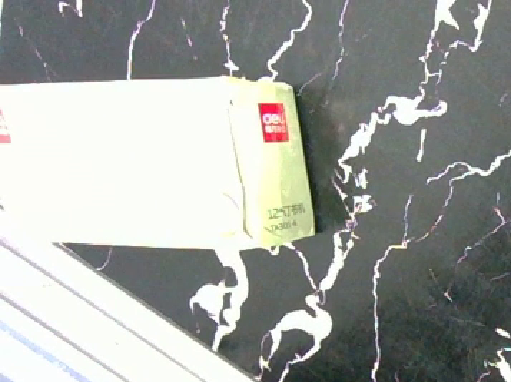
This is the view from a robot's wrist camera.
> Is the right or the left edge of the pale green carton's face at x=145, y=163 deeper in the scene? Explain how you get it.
Normal (right, down, forward): (-0.64, 0.16, -0.75)
Result: the left edge
